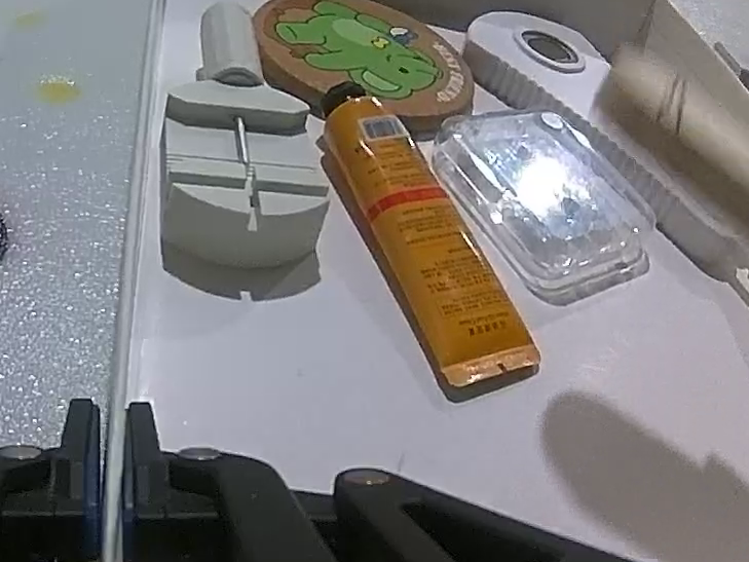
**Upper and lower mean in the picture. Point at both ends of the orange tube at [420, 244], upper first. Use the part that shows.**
[331, 98] and [500, 394]

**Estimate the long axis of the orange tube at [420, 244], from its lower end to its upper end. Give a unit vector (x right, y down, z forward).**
(-0.44, -0.81, 0.39)

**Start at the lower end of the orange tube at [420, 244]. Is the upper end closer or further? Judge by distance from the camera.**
Further

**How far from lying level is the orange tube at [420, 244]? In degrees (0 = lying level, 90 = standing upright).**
8°

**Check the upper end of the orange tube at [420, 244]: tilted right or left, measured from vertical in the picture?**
Left

